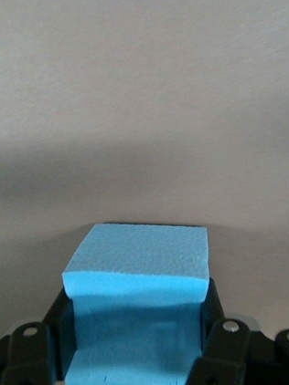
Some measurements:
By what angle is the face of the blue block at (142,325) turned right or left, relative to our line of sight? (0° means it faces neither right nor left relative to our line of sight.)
left by 7°
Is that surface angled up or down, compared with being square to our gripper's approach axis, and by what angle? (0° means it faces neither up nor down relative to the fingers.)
down by 3°
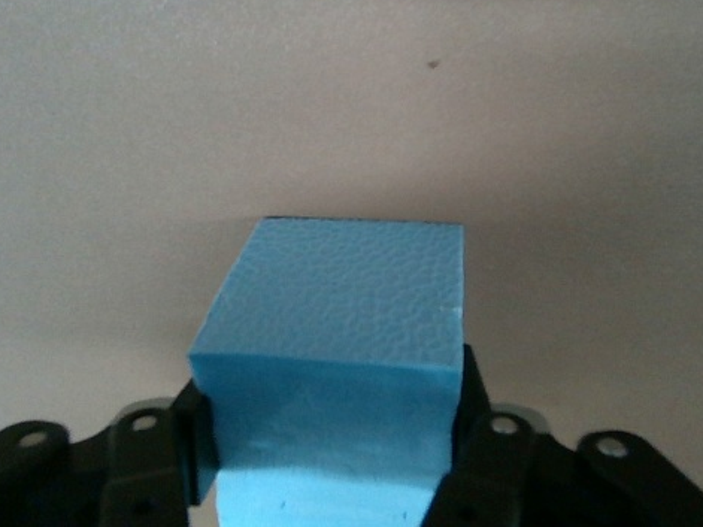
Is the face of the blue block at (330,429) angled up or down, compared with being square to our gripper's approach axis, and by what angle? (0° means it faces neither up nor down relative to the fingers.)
down by 18°
